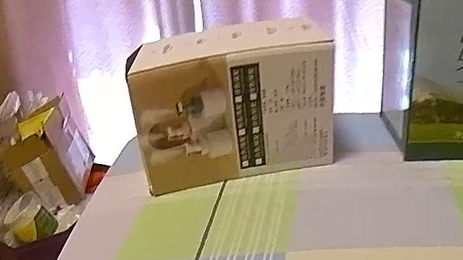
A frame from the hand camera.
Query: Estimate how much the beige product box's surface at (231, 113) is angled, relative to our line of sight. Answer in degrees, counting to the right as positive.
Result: 4
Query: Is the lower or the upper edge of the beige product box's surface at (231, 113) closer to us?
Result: upper
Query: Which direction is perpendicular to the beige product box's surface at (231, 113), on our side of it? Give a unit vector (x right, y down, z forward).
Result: x=0.07, y=0.39, z=-0.92
